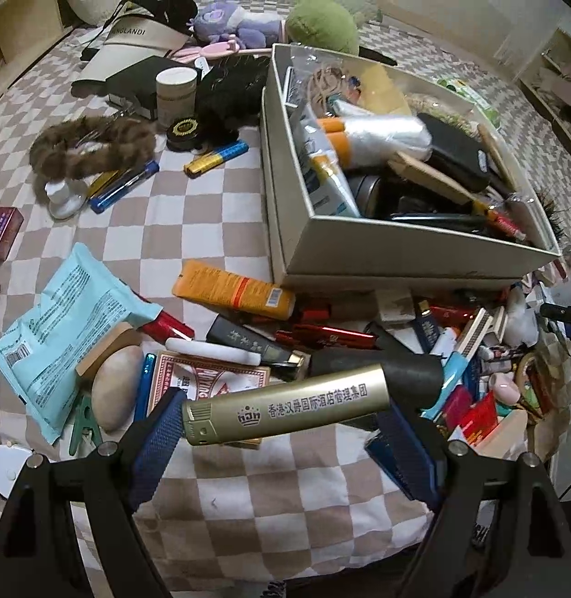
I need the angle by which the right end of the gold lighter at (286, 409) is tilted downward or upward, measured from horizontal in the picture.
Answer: upward by 11°
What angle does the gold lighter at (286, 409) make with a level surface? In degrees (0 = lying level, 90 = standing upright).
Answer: 16°
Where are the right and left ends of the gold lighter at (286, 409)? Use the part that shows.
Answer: (387, 385) and (182, 425)
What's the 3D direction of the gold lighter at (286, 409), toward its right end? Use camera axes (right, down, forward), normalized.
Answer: x=0.98, y=-0.22, z=-0.01
